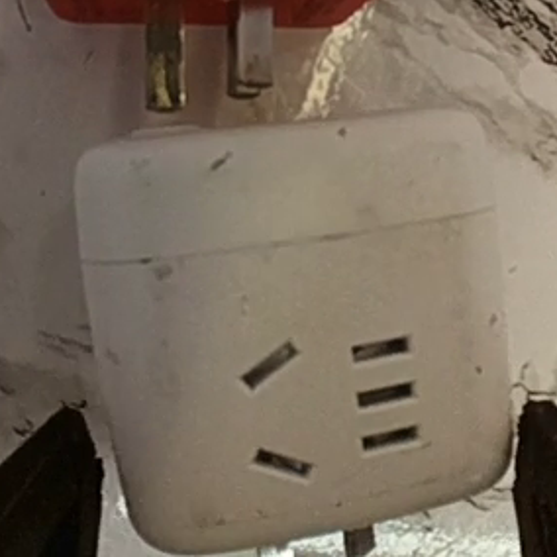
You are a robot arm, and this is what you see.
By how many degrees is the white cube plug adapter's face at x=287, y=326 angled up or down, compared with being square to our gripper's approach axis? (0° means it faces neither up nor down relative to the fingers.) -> 36° up
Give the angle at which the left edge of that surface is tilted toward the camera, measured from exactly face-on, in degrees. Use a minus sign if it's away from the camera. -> 7
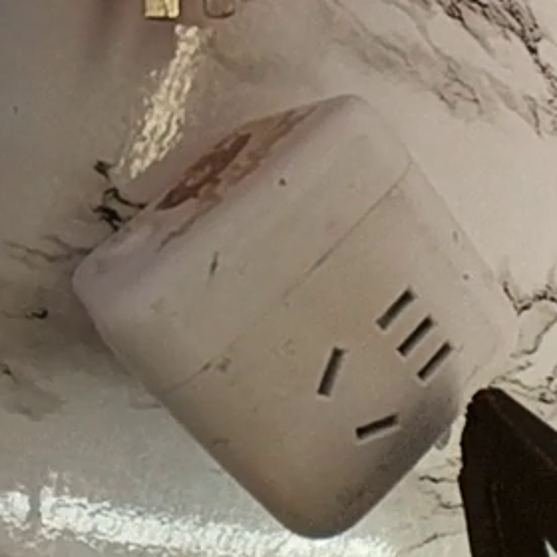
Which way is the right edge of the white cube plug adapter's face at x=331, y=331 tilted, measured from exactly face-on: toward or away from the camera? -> away
